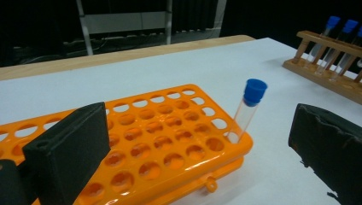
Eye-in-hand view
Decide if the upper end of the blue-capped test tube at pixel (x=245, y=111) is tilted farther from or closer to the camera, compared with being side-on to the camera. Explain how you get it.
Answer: Ends: upper (x=258, y=79); lower (x=232, y=142)
Axis, lower to upper (right, down, forward): x=0.07, y=-0.76, z=-0.65
Result: closer
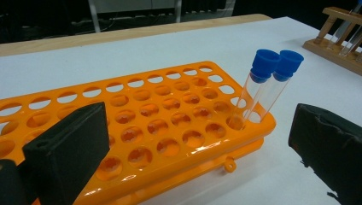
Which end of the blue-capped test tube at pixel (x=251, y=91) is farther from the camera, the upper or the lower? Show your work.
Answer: Ends: lower (x=233, y=128); upper (x=270, y=50)
Axis, upper to lower (right, down, forward): x=-0.06, y=0.67, z=0.74
Result: lower
